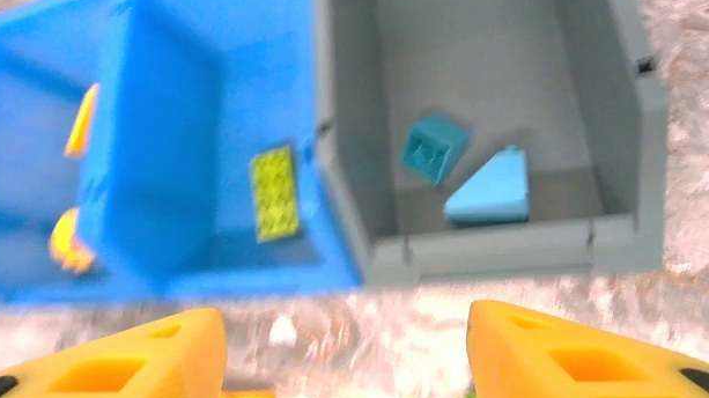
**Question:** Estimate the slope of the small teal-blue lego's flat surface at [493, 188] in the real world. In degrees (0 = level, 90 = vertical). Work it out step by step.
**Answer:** Normal (right, down, forward): x=-0.31, y=-0.21, z=-0.93
Up: x=-0.33, y=-0.19, z=-0.93
Result: 1°

